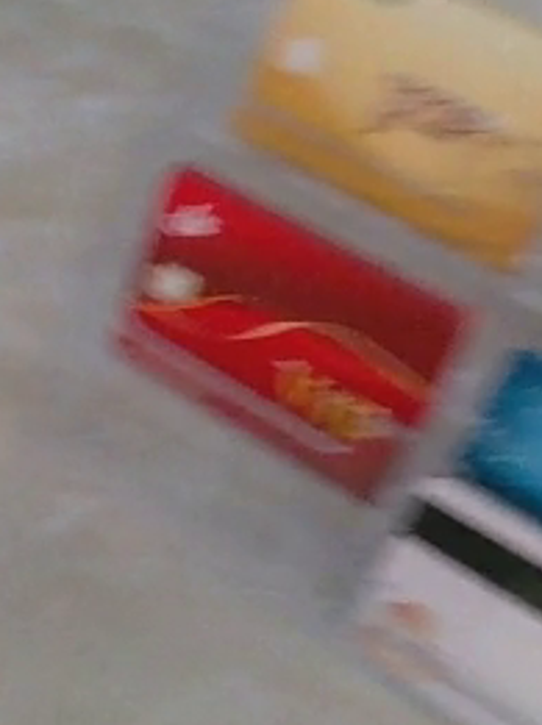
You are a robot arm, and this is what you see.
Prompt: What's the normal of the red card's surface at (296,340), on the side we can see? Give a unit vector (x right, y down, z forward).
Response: x=-0.45, y=0.29, z=-0.85

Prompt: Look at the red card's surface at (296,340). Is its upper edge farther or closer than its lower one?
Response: closer

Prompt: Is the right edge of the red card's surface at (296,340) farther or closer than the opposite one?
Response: closer

